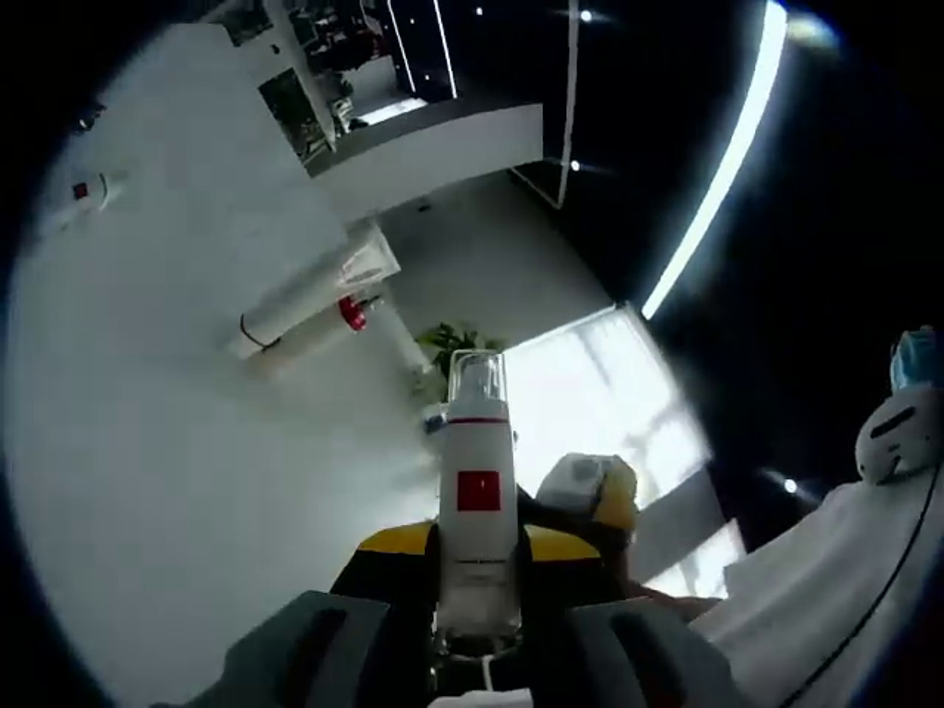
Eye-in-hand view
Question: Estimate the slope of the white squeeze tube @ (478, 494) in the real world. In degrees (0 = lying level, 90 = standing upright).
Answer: 21°

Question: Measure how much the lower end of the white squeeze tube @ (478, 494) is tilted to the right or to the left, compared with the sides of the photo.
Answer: 1° left

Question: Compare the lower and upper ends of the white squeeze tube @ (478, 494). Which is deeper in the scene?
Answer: upper

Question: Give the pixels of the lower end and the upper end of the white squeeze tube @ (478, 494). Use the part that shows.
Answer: (476, 635) and (481, 351)

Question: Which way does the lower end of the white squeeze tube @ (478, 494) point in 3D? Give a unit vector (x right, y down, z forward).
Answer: [-0.03, 0.74, -0.67]

